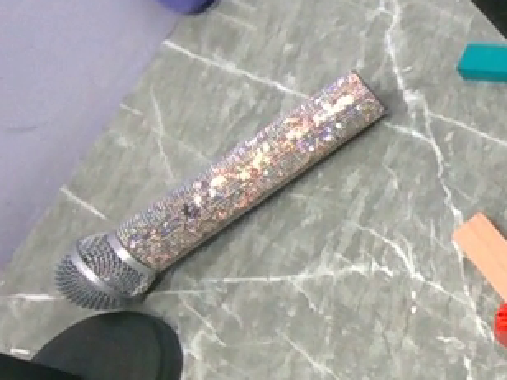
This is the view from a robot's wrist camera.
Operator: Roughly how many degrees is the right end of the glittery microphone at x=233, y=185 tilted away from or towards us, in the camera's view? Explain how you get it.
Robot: Ends: right x=370, y=90; left x=68, y=299
Axis, left to right (right, down, forward): x=0.77, y=-0.63, z=-0.13
Result: 9 deg towards us
